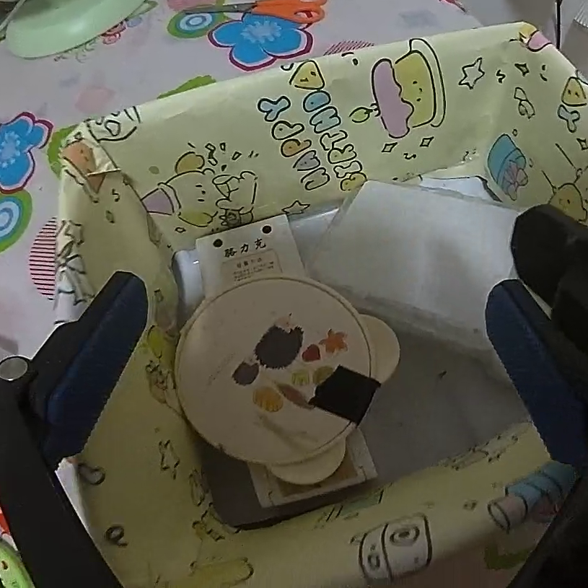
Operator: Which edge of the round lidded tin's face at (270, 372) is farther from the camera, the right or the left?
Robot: the left edge
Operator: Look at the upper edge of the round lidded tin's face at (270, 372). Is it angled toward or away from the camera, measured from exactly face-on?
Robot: away
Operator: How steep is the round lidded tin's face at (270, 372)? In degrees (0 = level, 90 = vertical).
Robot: 1°
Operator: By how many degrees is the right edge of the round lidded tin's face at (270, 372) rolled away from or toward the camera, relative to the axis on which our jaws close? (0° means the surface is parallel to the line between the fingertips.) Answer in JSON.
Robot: {"direction": "toward", "degrees": 4}
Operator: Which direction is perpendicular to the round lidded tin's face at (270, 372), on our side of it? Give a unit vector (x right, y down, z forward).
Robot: [-0.10, -0.37, -0.92]
